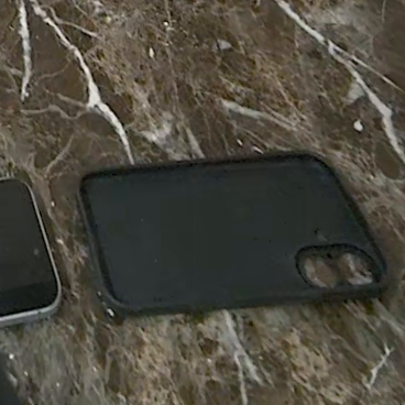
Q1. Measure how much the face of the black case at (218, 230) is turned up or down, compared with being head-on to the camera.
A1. 31° up

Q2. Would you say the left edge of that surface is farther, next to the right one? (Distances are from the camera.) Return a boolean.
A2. false

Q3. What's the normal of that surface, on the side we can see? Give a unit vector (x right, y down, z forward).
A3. x=0.16, y=-0.53, z=-0.84

